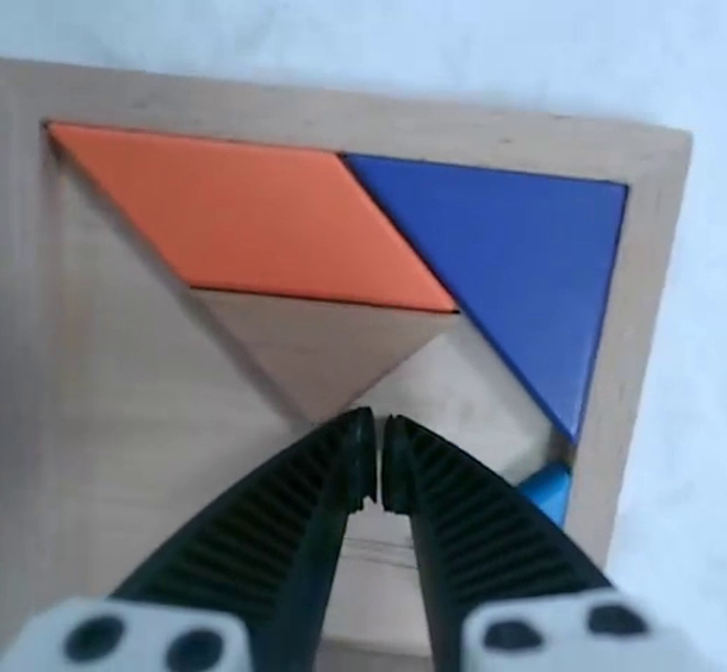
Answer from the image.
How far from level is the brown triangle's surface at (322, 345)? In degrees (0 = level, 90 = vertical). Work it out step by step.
Normal (right, down, forward): [-0.09, 0.31, -0.95]
Up: [-0.05, 0.23, -0.97]
Result: 5°
